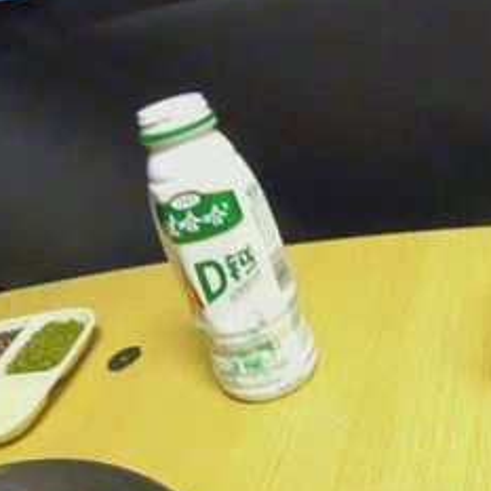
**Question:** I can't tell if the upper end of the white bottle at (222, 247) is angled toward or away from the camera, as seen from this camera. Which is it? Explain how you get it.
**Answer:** Ends: upper (170, 97); lower (277, 398)
Axis, lower to upper (right, down, forward): (-0.28, -0.93, -0.25)
Result: toward

